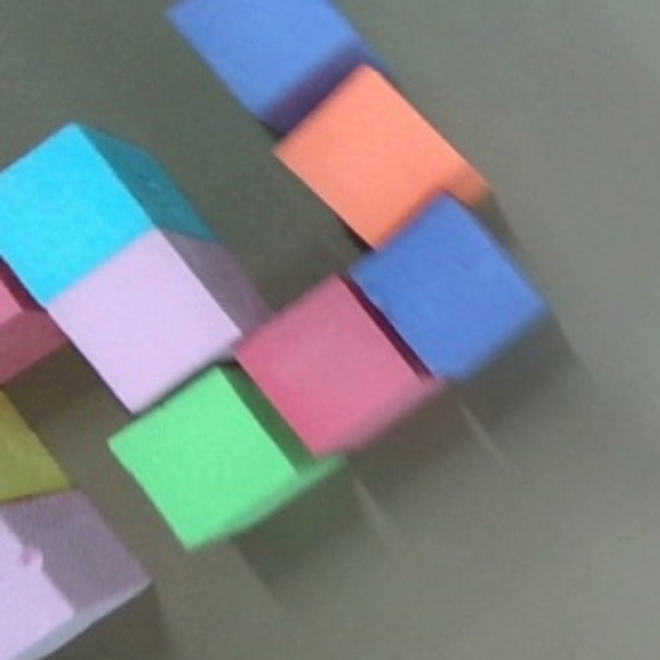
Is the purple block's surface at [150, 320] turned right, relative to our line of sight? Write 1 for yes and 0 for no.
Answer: 0
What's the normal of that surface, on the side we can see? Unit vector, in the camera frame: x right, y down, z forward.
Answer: x=-0.36, y=-0.07, z=-0.93
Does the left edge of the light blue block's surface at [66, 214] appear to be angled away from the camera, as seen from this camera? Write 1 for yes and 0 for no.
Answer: 1
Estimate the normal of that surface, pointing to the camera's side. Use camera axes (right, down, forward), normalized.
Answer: x=-0.36, y=-0.03, z=-0.93
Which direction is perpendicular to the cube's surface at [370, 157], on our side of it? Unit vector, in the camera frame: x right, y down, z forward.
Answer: x=-0.36, y=-0.04, z=-0.93
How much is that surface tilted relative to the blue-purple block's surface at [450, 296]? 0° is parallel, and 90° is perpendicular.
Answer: 2 degrees.
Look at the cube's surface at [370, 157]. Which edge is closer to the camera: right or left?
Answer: The right edge.
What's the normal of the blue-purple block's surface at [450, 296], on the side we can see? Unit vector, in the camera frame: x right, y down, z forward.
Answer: x=-0.38, y=-0.06, z=-0.92
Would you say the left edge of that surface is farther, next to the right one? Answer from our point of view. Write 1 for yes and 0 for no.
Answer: 1
